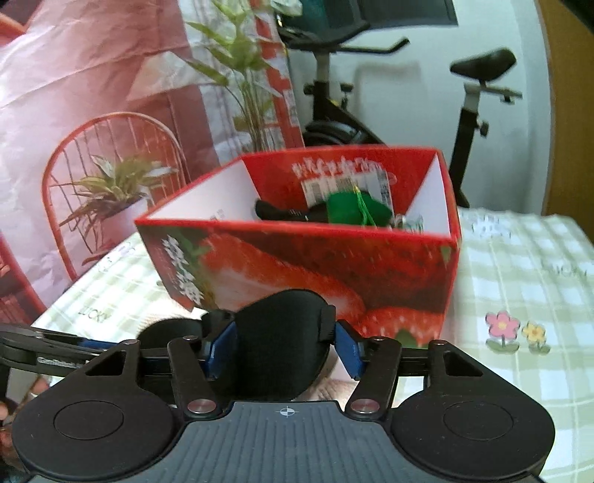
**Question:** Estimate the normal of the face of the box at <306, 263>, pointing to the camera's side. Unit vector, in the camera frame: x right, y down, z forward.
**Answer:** (-0.41, 0.52, -0.75)

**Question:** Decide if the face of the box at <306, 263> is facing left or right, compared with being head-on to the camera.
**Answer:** Left.

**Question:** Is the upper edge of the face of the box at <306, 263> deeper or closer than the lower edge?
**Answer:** Closer.

